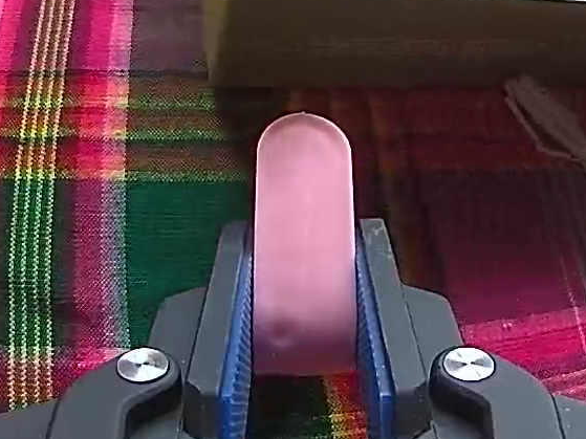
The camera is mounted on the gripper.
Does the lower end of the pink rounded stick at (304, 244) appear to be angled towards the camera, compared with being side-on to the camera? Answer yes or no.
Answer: yes
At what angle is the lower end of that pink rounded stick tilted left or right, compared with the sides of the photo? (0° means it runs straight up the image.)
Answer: 1 degree left
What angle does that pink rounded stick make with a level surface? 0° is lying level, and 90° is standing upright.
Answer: 6 degrees
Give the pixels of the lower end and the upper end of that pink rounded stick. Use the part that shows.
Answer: (302, 375) and (305, 113)
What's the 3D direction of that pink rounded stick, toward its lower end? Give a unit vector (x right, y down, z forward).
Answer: x=-0.02, y=0.95, z=-0.30
